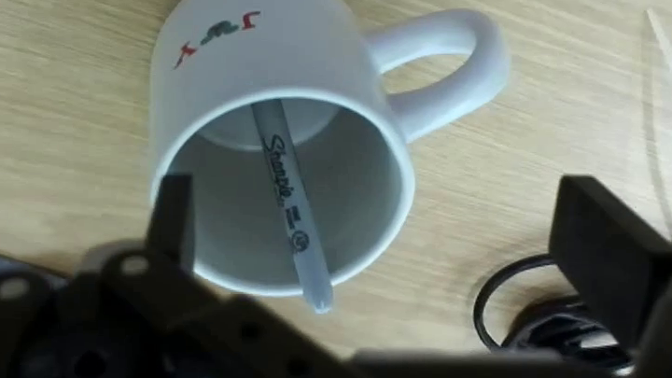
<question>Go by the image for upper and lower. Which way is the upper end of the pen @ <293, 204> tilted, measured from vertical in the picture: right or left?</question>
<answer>left</answer>
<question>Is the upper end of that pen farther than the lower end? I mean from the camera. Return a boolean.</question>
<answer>true</answer>
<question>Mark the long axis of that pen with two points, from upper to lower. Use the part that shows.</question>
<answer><264, 101> and <324, 313></answer>
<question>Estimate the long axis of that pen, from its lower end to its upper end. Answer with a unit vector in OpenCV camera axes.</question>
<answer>(-0.28, -0.93, 0.24)</answer>
